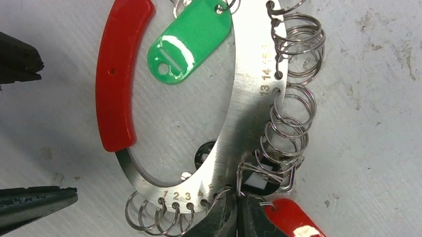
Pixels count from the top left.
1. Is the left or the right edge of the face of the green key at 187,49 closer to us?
Right.
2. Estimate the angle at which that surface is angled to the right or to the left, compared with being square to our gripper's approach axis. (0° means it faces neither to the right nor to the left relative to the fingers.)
6 deg left.
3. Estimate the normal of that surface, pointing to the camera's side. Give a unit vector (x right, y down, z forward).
x=-0.19, y=0.24, z=-0.95
